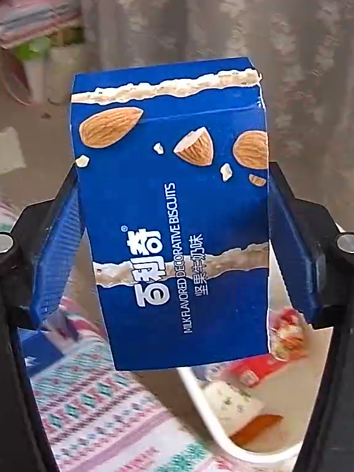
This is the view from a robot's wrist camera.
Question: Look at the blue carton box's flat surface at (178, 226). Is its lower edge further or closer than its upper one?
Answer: further

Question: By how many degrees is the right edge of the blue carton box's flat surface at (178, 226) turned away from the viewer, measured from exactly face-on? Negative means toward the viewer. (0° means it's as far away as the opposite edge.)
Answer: 4

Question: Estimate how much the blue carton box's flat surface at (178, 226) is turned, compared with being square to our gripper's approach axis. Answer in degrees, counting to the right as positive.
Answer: 4

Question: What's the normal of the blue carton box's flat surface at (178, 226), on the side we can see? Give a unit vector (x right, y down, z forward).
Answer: (0.07, 0.37, -0.93)

